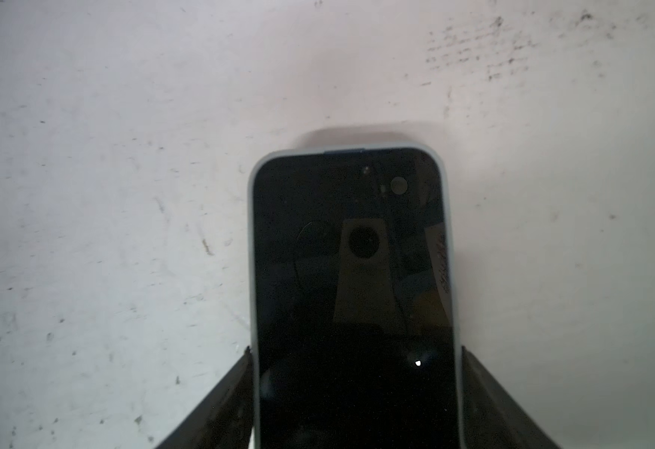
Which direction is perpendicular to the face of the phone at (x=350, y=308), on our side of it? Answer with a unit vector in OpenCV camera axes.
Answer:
[-0.14, -0.08, -0.99]
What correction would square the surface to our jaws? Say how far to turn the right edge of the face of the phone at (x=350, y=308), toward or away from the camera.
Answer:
turn it away from the camera by 1°
